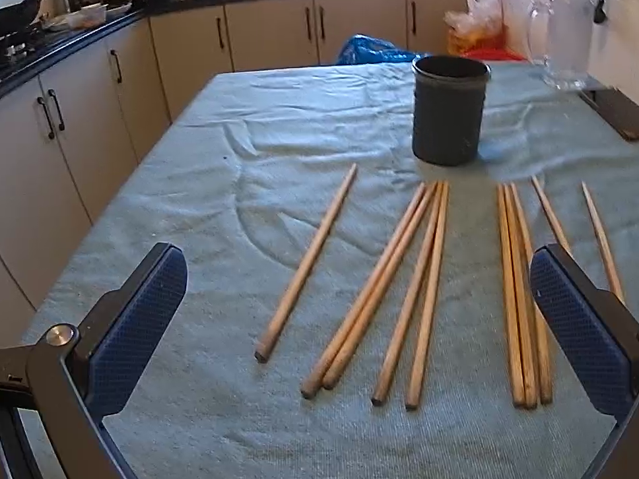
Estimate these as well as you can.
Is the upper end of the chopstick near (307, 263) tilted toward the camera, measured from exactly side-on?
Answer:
No.
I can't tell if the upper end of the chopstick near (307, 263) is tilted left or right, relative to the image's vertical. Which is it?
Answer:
Right.
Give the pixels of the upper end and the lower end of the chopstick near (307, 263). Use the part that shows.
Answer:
(356, 164) and (258, 361)
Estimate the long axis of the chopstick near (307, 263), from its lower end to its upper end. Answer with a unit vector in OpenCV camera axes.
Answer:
x=0.32, y=-0.65, z=0.69
